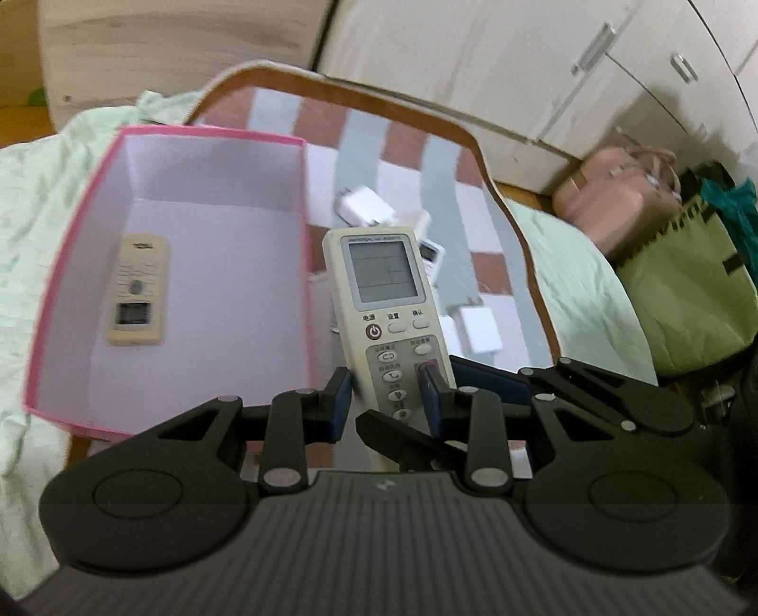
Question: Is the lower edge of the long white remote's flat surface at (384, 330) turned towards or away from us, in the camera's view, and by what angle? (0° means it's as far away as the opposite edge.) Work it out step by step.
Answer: Normal (right, down, forward): [0.17, -0.23, -0.96]
Result: 10° towards.

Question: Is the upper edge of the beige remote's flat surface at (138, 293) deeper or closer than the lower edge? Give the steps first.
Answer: Normal (right, down, forward): [0.33, -0.46, -0.82]
Result: Deeper.

